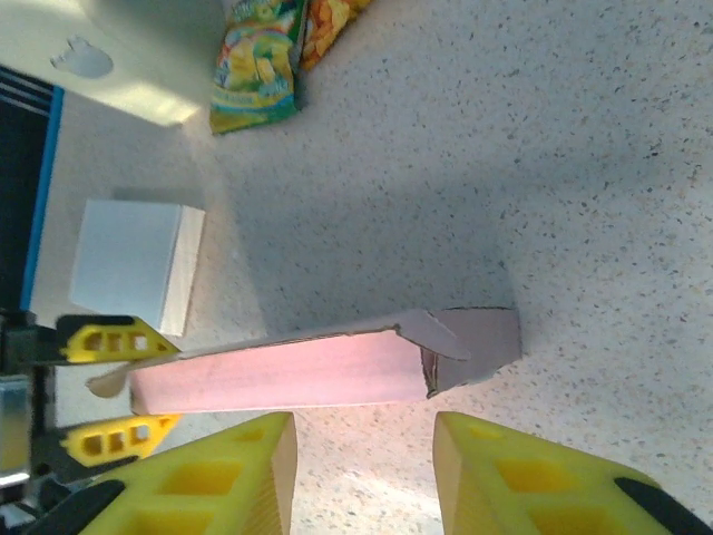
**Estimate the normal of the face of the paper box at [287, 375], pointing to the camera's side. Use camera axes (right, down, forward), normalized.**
(-0.57, 0.07, -0.82)

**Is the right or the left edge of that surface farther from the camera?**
The left edge

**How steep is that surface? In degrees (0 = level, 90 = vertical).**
11°

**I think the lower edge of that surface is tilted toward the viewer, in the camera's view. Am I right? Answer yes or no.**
No

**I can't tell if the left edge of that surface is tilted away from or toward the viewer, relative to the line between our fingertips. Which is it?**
Away from the viewer

